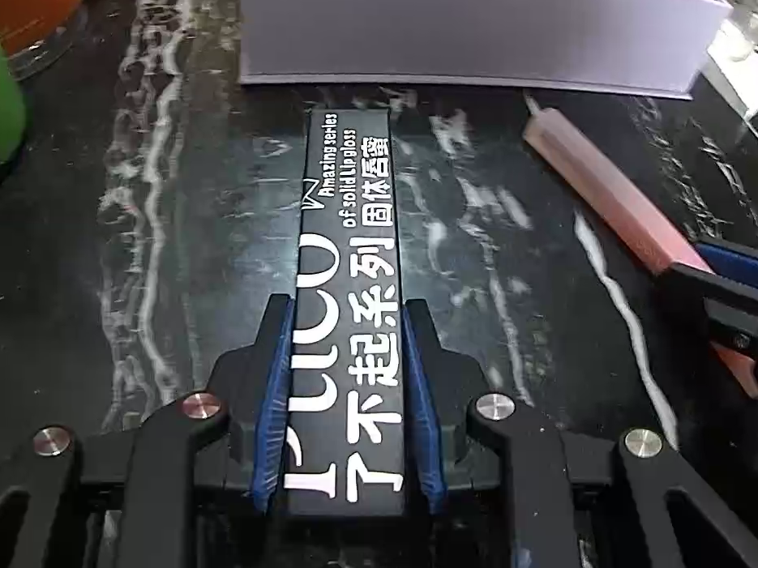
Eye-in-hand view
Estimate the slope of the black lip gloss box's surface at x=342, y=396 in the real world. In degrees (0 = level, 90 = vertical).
4 deg
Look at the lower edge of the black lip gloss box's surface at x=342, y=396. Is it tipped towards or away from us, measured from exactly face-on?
towards
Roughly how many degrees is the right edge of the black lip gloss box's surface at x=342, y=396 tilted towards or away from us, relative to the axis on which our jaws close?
0 deg
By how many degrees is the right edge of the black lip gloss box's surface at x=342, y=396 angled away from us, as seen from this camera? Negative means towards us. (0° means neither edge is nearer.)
0
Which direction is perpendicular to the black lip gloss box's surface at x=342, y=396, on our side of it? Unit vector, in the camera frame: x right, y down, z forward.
x=0.07, y=-0.44, z=-0.89
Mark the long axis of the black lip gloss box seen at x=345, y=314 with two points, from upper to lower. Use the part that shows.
x=348, y=109 and x=342, y=517
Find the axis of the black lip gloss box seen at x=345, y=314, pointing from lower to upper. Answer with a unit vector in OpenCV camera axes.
x=-0.02, y=-0.89, z=0.46
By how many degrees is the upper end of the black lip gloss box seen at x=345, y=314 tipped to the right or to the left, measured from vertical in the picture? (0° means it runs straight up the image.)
right by 1 deg
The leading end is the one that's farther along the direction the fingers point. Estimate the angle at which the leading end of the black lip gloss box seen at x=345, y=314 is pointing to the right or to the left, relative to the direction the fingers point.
right by 1 deg
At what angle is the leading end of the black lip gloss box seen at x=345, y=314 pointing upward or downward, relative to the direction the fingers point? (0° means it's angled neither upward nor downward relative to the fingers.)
up by 36 deg
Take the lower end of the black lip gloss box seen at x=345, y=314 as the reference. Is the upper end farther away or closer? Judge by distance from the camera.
farther away
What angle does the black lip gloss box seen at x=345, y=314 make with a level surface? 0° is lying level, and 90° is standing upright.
1 deg
